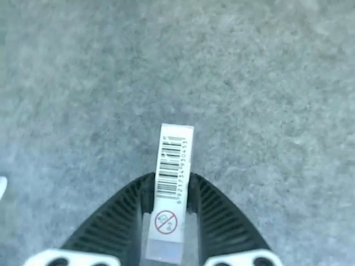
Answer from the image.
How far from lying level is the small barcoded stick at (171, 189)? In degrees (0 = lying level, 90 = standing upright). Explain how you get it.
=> Ends: upper (177, 124); lower (164, 263)
Axis, lower to upper (right, down, forward): (0.09, -0.99, 0.10)
Up: (-0.18, -0.15, -0.97)
Result: 2 degrees
